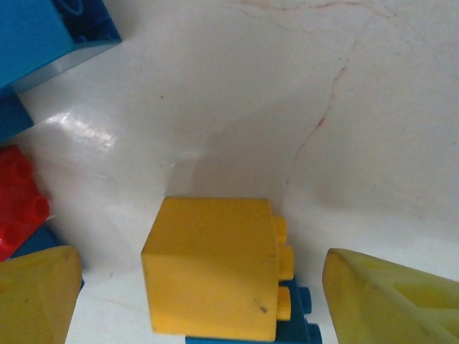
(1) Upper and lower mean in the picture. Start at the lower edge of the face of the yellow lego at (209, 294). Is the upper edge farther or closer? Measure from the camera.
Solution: Closer.
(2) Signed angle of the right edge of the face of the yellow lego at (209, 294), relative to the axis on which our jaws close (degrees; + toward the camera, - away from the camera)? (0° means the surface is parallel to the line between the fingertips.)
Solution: 6
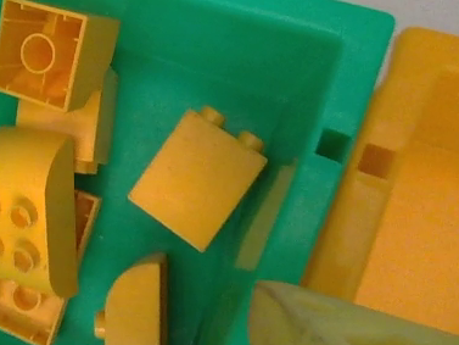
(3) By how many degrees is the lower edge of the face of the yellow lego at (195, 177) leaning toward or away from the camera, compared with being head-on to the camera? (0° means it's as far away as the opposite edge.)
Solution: 0 deg.
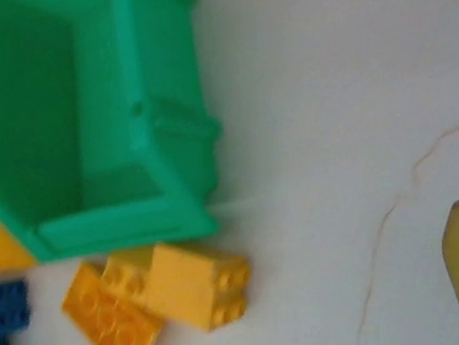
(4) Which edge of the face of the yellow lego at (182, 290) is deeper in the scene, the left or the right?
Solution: The left edge.
